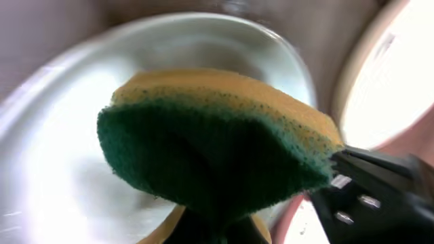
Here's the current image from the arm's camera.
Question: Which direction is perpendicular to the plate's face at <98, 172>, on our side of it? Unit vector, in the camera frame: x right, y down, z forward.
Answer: [0.46, 0.39, -0.80]

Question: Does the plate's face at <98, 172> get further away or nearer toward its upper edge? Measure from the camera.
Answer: Nearer

